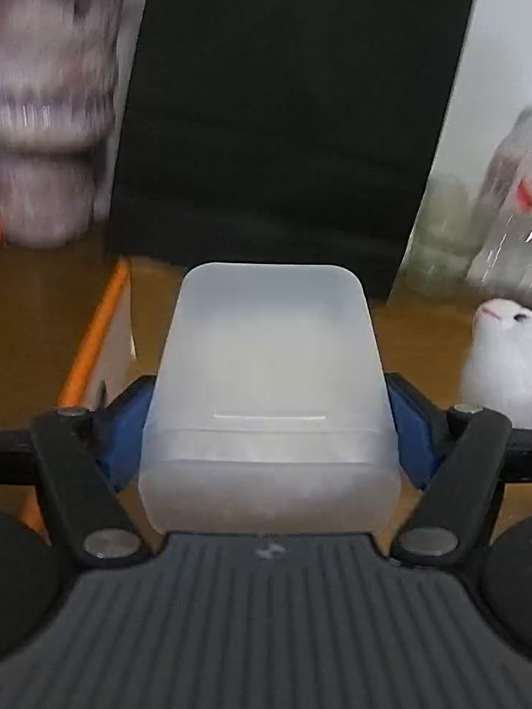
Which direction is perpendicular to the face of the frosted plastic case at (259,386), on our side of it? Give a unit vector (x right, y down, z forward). [0.02, -0.72, -0.70]
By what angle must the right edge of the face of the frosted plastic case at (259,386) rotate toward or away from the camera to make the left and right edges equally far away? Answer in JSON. {"turn": "toward", "degrees": 1}
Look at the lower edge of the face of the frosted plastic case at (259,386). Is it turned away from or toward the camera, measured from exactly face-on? Toward.
